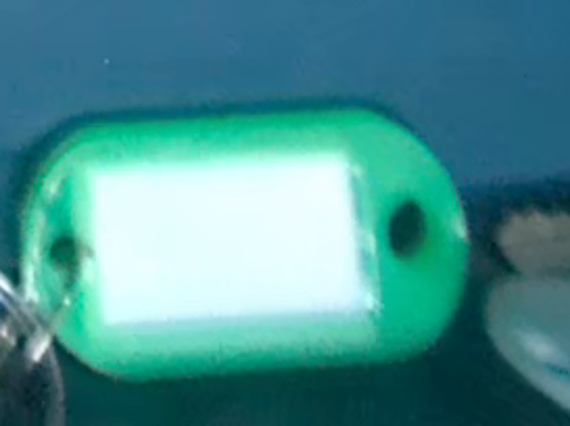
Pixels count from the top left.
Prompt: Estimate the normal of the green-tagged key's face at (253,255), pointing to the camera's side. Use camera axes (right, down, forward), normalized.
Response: [0.54, 0.39, -0.75]

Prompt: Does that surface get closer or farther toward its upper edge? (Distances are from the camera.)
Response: Closer

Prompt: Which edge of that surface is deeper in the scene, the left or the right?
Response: Right

